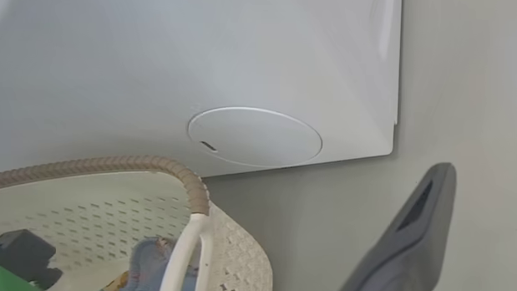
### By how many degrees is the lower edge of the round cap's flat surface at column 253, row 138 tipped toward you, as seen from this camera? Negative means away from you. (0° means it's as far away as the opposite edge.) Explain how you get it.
Normal (right, down, forward): [-0.18, 0.85, -0.49]
Result: -59

